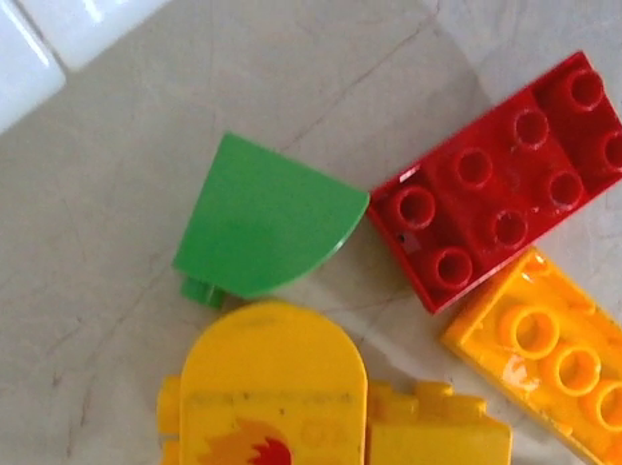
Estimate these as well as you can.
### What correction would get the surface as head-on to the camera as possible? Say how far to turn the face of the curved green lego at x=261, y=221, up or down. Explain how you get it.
Normal (right, down, forward): x=0.19, y=-0.08, z=-0.98
Result: Turn it 6 degrees down

